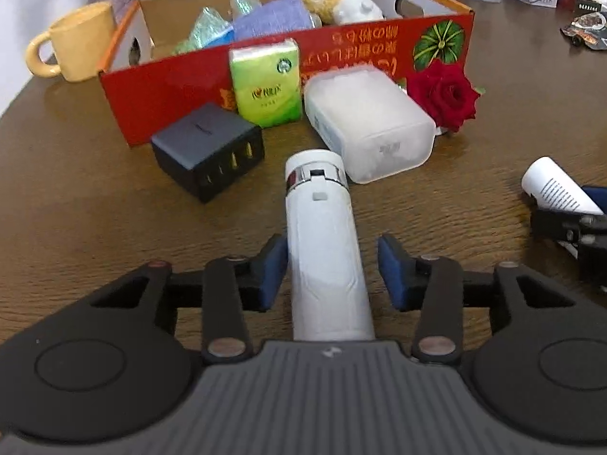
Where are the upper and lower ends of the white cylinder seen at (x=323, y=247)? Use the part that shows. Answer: (x=313, y=149) and (x=335, y=344)
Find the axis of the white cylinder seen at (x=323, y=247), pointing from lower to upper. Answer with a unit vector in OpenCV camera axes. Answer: x=-0.06, y=-0.82, z=0.58
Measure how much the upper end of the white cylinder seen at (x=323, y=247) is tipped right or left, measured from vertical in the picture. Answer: 7° left.
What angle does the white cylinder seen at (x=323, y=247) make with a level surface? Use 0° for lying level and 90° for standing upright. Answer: 3°.
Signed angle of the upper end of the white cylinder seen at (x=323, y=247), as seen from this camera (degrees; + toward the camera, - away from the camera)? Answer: -35
